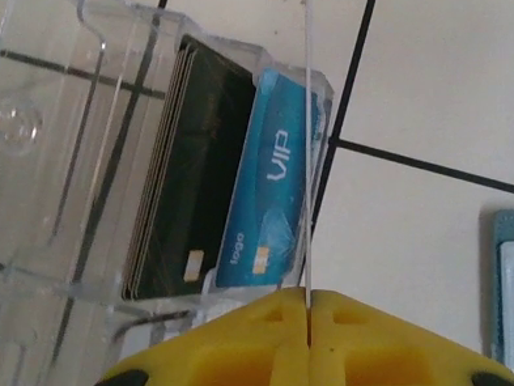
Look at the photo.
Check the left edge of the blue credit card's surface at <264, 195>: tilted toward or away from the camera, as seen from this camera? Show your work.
Normal (right, down, forward): x=0.78, y=0.18, z=-0.60
Result: Toward the camera.
